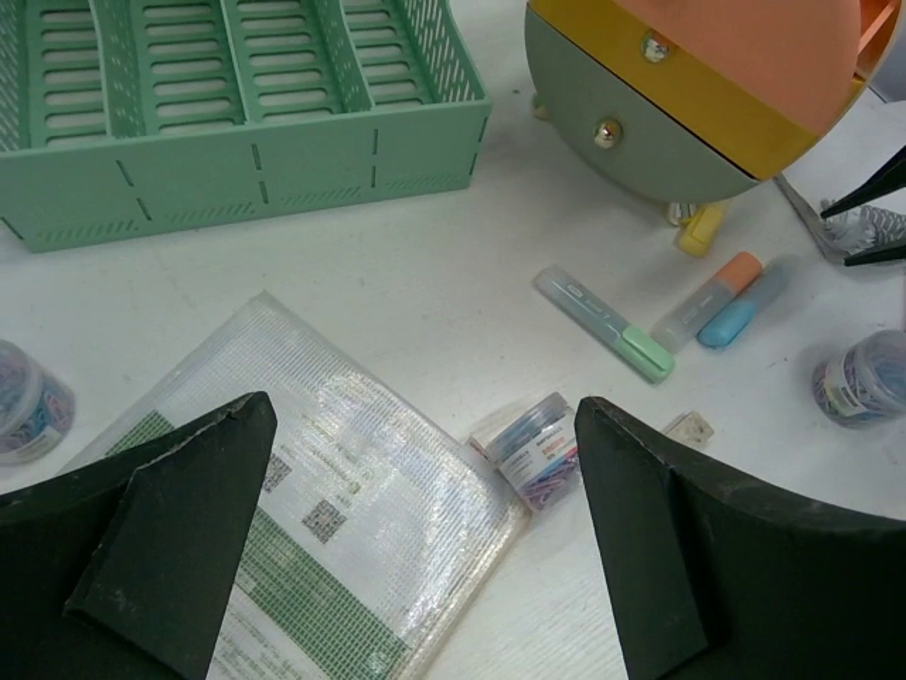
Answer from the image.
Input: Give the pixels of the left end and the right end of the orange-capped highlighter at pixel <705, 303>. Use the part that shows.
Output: <659, 345> and <754, 258>
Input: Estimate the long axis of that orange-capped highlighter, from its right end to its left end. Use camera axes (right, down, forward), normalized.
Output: x=-0.76, y=0.63, z=-0.18
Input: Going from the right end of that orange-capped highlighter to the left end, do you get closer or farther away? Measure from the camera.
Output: Closer.
